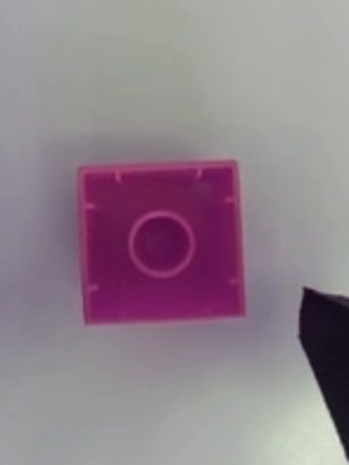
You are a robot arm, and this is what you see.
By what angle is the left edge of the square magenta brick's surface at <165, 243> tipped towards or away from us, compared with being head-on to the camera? towards by 1 deg
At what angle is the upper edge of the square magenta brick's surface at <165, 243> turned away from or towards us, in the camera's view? towards by 4 deg
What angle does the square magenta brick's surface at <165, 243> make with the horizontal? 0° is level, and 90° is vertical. 2 deg
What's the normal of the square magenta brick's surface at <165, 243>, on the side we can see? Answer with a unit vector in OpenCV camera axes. x=0.04, y=0.05, z=-1.00
